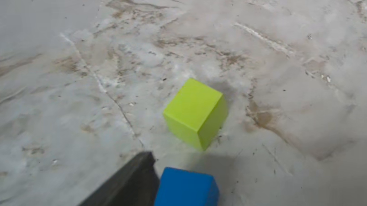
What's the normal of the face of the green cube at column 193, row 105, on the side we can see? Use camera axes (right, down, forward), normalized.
(-0.25, -0.53, -0.81)
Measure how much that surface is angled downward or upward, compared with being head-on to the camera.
32 deg up
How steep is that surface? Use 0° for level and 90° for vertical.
2 deg
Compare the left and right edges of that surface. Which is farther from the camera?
left
